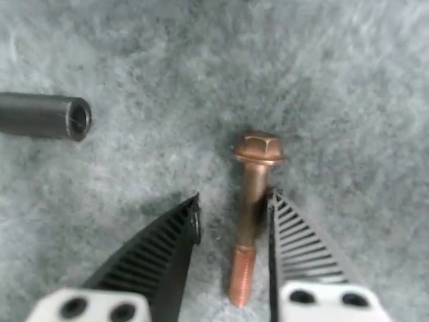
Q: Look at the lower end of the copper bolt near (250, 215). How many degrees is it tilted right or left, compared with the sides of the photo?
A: 8° left.
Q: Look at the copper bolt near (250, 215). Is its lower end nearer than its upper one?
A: No.
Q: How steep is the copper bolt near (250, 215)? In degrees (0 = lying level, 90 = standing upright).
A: 4°.
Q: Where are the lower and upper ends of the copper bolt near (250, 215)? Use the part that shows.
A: (238, 306) and (261, 132)
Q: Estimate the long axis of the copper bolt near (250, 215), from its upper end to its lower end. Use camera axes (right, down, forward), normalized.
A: [-0.09, 0.96, 0.26]
